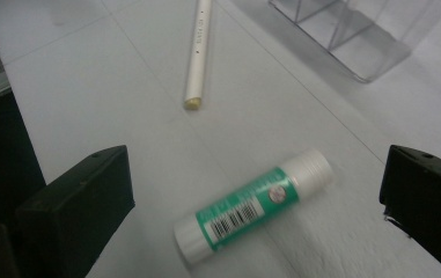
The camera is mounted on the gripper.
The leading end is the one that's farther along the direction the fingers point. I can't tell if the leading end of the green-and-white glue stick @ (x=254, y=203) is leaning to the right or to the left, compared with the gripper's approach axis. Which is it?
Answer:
right
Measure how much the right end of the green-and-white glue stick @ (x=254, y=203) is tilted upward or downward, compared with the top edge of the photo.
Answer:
up by 30°
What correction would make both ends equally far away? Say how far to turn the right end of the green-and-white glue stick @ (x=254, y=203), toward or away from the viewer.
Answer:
turn it toward the viewer by 8°
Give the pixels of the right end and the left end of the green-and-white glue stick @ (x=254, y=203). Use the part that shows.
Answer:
(x=327, y=161) and (x=179, y=247)
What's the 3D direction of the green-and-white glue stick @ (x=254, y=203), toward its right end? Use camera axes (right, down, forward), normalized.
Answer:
x=0.88, y=-0.46, z=0.14
